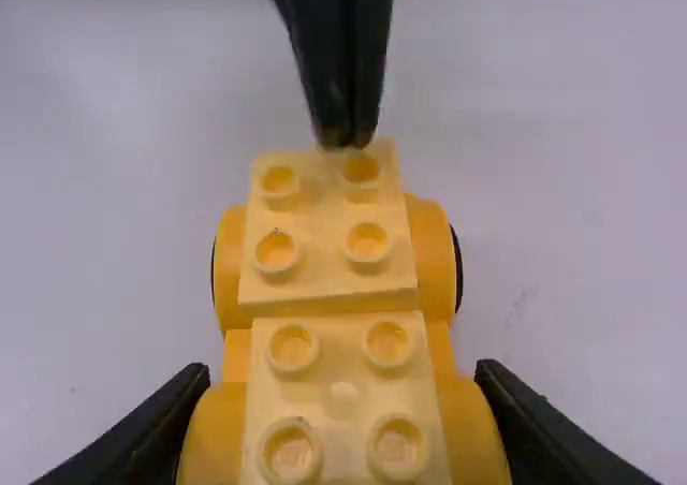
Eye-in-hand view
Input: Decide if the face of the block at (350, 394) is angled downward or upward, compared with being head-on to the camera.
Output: up
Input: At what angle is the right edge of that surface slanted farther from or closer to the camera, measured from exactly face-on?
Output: farther by 1°
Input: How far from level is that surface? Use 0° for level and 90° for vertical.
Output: 3°
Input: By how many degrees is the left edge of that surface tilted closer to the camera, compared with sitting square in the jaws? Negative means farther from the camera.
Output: 1
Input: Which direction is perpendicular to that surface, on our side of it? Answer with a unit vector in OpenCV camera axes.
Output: (0.01, -0.54, -0.84)
